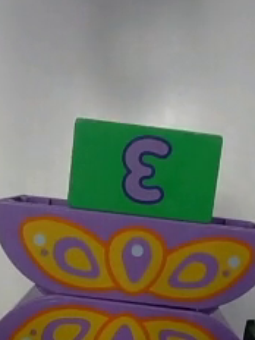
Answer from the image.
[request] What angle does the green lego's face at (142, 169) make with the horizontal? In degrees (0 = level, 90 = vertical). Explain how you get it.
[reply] Normal (right, down, forward): (-0.02, 0.00, -1.00)
Up: (-0.14, -0.12, -0.98)
Result: 10°
